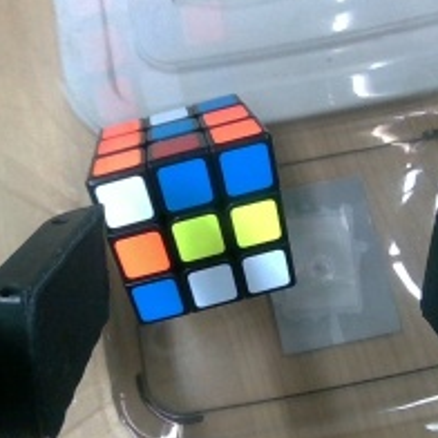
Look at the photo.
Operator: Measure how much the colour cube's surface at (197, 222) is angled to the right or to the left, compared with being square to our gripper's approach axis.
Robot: To the right by 7°
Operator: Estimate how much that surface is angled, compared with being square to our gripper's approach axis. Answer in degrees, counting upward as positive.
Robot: -8
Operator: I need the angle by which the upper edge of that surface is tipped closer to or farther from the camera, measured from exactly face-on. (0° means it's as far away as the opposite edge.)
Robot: Closer to the camera by 26°
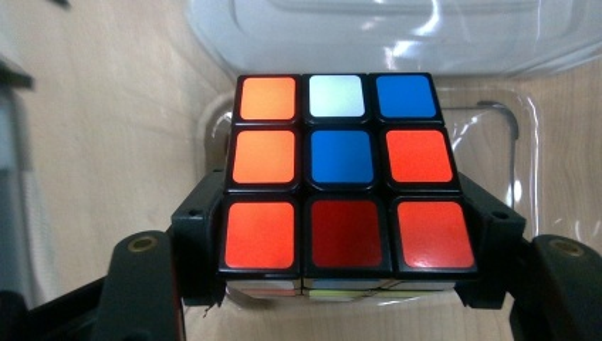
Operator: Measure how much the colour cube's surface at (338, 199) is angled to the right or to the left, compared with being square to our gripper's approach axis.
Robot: To the left by 2°
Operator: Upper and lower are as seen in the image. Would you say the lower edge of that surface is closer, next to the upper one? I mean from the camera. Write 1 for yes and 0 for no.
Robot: 1
